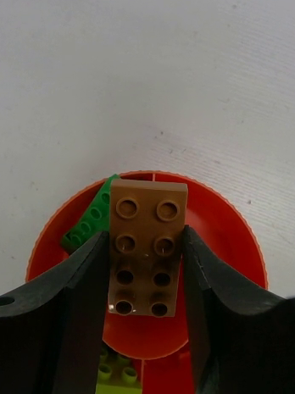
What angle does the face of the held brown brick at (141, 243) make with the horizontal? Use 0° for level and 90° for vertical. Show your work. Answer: Normal (right, down, forward): (-0.04, 0.29, -0.96)
Up: (-0.02, -0.08, -1.00)
Result: 21°.
